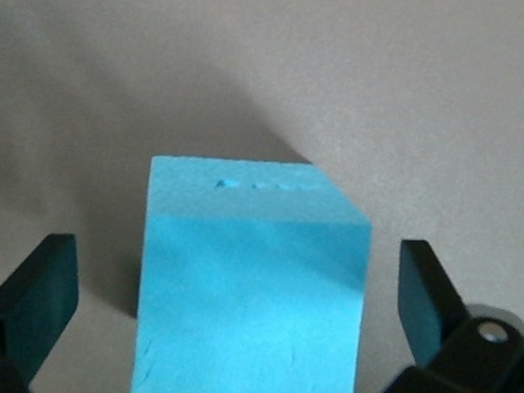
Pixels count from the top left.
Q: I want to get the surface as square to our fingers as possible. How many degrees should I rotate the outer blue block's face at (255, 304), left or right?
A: Turn it 9 degrees left
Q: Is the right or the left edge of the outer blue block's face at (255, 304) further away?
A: Right
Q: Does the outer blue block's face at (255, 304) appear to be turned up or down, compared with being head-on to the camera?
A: Down
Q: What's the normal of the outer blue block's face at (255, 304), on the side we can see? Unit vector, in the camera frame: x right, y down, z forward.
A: (0.14, 0.29, -0.95)
